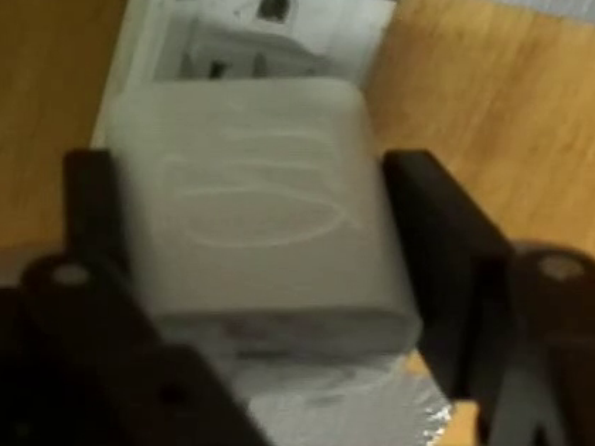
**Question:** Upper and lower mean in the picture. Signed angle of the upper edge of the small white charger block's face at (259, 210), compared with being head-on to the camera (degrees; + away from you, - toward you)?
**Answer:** 37

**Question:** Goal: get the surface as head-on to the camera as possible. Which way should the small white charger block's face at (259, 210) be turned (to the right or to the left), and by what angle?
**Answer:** turn it 7° to the left

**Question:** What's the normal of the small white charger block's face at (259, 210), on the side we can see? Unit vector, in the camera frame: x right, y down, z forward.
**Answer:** (0.12, -0.58, -0.80)

